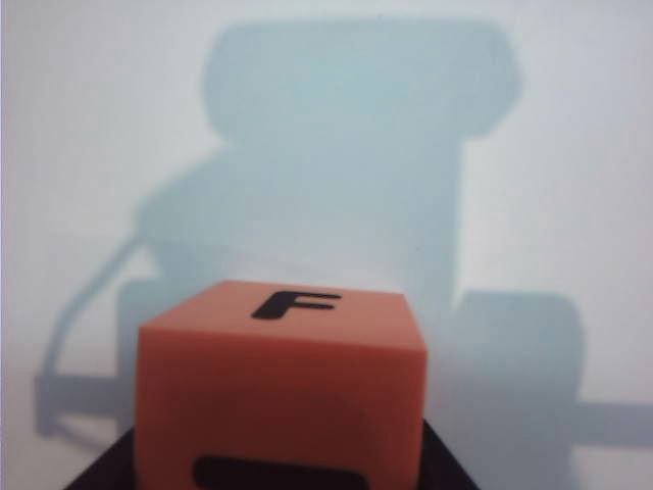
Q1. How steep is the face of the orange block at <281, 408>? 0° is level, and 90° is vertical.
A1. 3 degrees

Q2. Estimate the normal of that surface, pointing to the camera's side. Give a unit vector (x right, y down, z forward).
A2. [-0.05, 0.04, -1.00]

